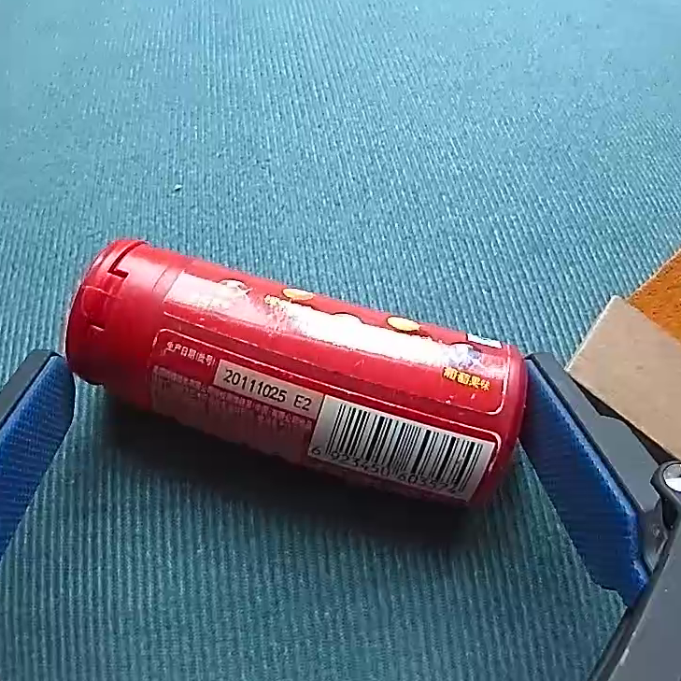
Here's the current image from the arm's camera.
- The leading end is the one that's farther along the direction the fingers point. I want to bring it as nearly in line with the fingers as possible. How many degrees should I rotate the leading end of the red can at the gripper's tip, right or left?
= turn it 73 deg right
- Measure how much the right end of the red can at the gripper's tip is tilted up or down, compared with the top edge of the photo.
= 18 deg down
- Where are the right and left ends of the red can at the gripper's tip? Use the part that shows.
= (517, 439) and (76, 292)
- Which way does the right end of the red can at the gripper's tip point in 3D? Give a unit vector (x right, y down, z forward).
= [0.95, 0.30, -0.06]
